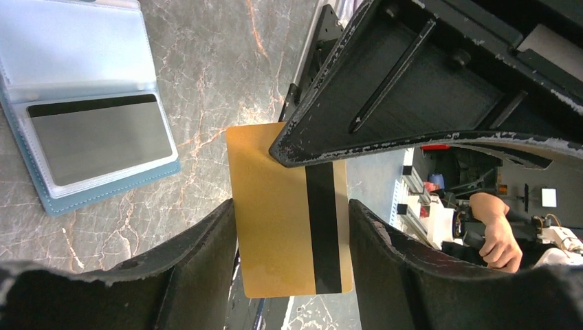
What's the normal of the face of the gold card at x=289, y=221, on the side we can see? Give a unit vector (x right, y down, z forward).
x=-0.05, y=0.15, z=-0.99
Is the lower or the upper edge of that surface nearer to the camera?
the upper edge
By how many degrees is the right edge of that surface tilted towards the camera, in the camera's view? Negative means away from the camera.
3
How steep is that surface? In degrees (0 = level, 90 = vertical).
56 degrees
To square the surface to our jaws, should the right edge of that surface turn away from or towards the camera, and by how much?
turn it away from the camera by 2 degrees
